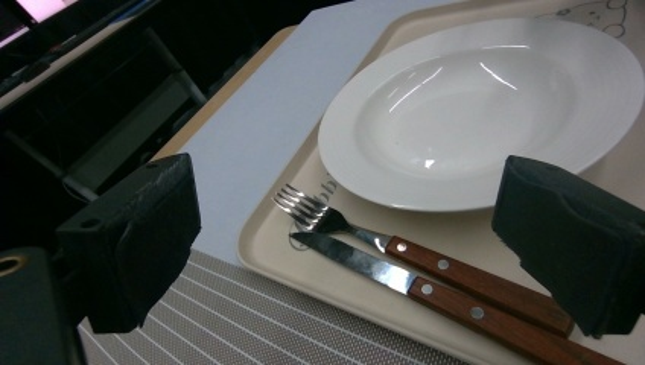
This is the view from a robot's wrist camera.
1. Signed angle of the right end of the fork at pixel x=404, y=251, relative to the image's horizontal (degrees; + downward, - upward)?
23
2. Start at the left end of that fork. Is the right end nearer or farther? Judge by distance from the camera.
Nearer
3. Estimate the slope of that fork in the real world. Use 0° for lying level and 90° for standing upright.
2°
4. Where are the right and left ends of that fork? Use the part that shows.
x=573, y=324 and x=274, y=195
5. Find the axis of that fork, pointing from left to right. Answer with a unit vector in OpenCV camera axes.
x=0.67, y=0.22, z=-0.71
